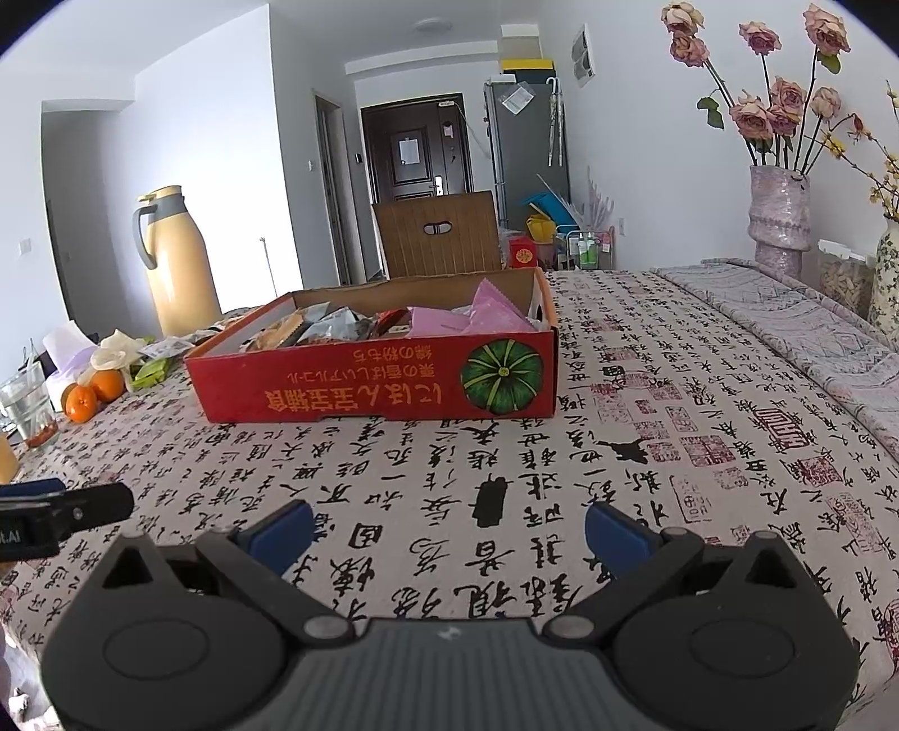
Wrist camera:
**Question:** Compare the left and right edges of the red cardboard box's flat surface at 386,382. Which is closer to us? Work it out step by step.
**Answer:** Normal (right, down, forward): (-0.13, 0.46, -0.88)
Result: Right

